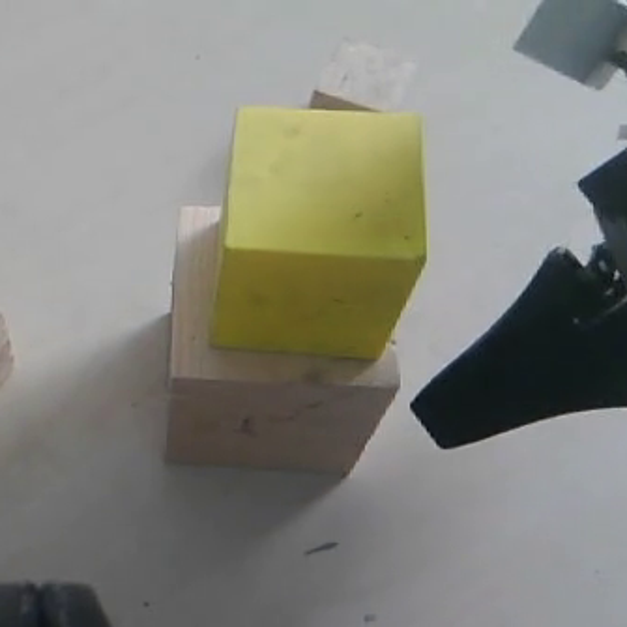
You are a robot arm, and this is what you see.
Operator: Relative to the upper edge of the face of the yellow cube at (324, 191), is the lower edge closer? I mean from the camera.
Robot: Yes.
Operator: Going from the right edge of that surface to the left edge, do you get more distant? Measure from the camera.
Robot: No.
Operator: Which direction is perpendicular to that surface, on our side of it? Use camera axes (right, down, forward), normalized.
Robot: x=0.19, y=-0.54, z=-0.82
